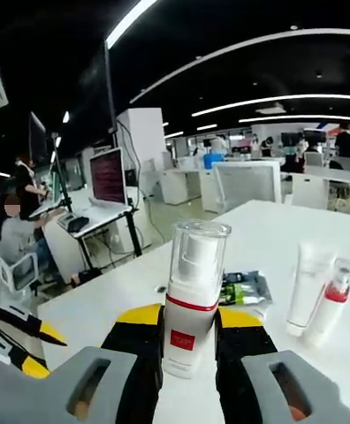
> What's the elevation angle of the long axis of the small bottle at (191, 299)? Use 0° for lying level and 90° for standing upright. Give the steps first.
Ends: upper (202, 220); lower (178, 377)
Axis, lower to upper (right, down, forward): x=0.10, y=-0.98, z=-0.15
Up: x=-0.15, y=-0.95, z=-0.29
Result: 73°
